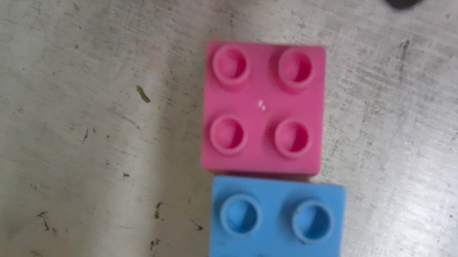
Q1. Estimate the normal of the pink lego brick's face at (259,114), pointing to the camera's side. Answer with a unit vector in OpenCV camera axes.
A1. (-0.15, -0.16, -0.98)

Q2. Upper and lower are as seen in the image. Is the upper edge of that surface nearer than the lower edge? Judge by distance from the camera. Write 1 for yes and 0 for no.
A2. 0

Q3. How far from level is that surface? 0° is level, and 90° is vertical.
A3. 4°

